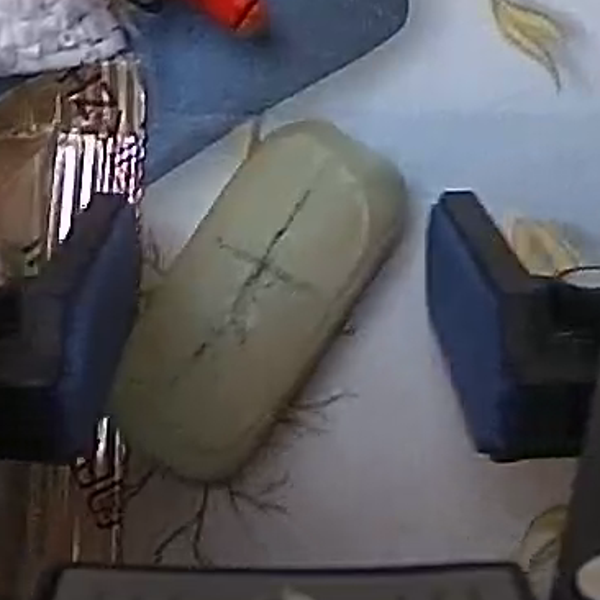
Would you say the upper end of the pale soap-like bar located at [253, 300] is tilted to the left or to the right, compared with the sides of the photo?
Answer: Right
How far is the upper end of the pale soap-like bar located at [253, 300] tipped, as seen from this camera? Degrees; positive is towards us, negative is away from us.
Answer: 2
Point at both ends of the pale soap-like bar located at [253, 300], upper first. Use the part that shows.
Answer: [351, 137] and [153, 460]
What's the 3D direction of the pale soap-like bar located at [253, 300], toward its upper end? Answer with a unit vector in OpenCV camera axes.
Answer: [0.51, -0.86, -0.02]
